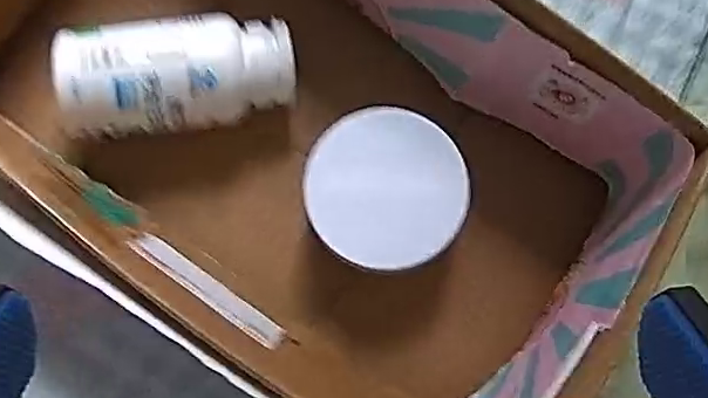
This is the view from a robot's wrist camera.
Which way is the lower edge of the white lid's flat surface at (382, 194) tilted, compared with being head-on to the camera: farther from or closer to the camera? Closer to the camera
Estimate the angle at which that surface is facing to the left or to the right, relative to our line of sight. 2 degrees to the right
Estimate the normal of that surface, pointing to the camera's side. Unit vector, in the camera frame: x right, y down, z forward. [0.00, -0.16, -0.99]
